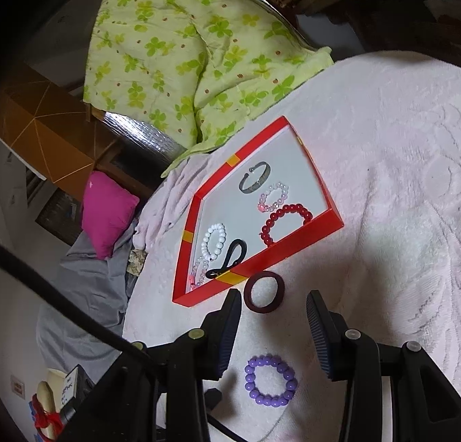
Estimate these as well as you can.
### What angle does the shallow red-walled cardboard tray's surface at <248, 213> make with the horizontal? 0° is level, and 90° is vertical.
1 degree

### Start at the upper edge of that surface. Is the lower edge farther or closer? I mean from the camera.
closer

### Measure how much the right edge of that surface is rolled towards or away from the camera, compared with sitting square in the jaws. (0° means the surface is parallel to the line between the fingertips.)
towards by 39 degrees

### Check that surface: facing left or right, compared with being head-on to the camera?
left

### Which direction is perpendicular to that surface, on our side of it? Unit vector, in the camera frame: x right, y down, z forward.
[-0.74, -0.49, -0.47]

